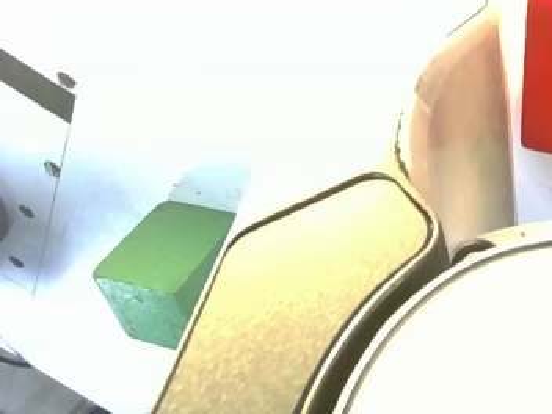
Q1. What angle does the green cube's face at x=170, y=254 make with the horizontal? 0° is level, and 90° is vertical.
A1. 89°

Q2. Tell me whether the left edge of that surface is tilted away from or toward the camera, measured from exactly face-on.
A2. away from the camera

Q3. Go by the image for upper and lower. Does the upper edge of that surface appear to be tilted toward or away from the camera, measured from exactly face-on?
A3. away from the camera

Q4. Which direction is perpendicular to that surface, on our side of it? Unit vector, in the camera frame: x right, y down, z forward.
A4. [-0.27, -0.70, -0.66]

